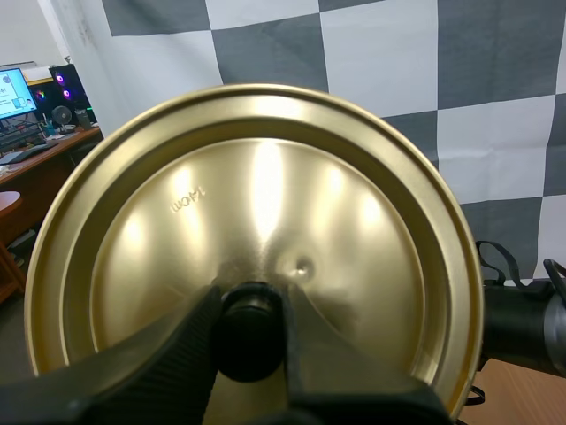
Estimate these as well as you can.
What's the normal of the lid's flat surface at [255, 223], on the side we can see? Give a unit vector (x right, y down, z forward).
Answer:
[-0.03, -0.02, -1.00]
